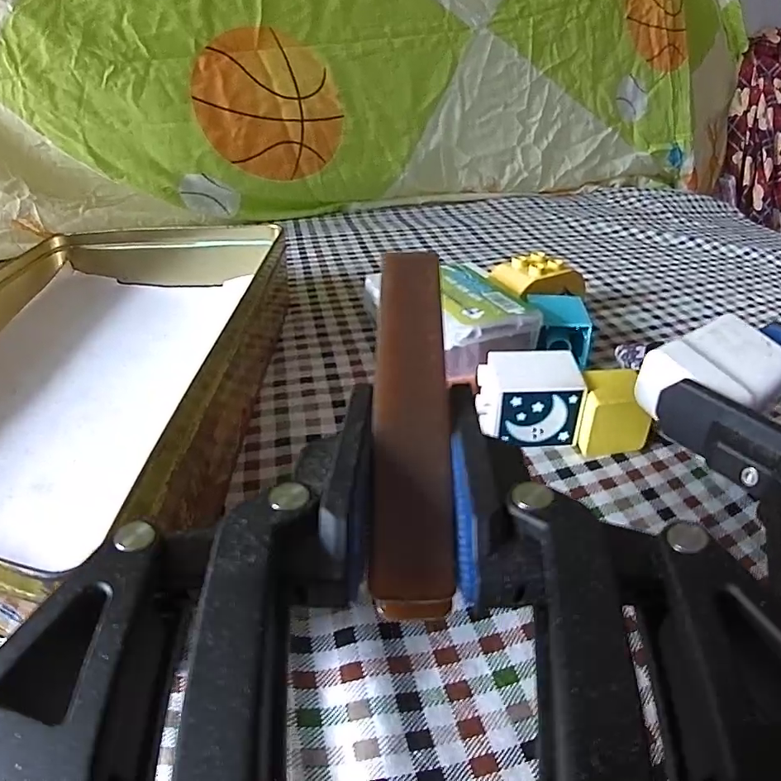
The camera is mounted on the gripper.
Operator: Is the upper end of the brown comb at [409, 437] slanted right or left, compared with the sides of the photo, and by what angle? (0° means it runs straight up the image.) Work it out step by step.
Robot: Ends: upper [411, 252]; lower [408, 620]
Result: 0°
